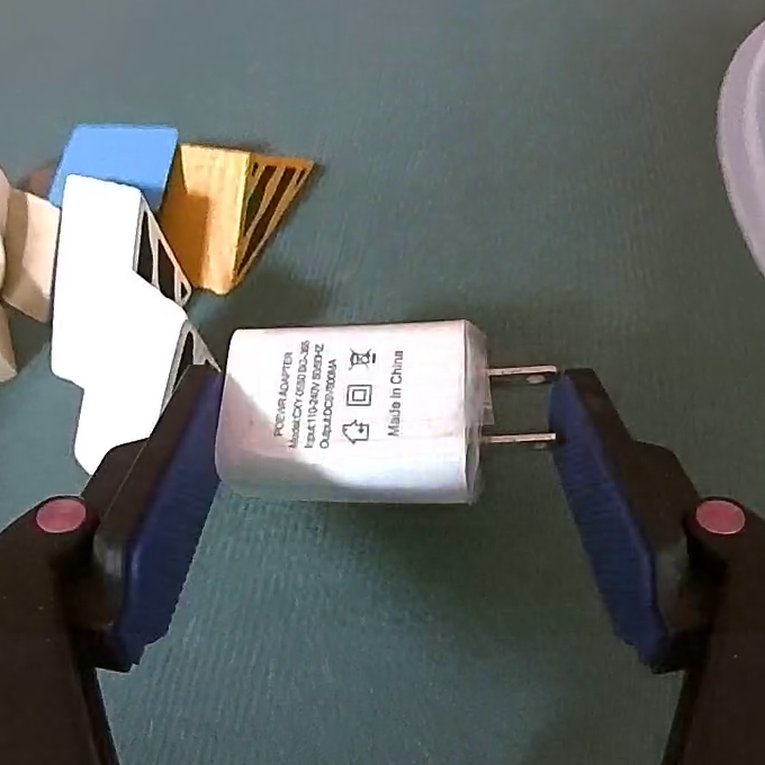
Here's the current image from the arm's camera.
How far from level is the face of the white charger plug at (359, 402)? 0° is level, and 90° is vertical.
10 degrees
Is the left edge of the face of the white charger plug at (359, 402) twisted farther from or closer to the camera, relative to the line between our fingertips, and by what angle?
10 degrees farther
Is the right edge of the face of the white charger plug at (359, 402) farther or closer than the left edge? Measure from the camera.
Closer
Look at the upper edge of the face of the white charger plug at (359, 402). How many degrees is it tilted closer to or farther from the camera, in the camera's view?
20 degrees farther
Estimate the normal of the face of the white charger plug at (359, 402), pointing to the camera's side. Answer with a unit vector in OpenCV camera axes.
x=-0.17, y=-0.35, z=-0.92
